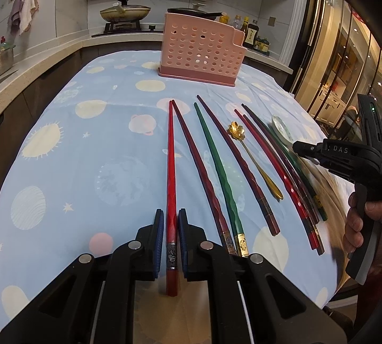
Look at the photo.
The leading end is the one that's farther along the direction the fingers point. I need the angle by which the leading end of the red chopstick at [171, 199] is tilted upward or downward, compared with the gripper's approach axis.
35 degrees up
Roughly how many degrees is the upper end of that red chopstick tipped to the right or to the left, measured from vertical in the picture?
0 degrees
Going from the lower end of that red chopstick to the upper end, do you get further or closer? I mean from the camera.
further
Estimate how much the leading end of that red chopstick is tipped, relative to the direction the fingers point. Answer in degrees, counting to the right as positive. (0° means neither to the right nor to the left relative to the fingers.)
0
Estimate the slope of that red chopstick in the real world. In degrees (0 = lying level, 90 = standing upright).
3 degrees
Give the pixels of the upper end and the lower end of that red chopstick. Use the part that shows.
[170, 100] and [172, 296]
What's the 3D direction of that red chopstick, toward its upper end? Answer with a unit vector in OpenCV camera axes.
x=-0.08, y=-0.77, z=0.63
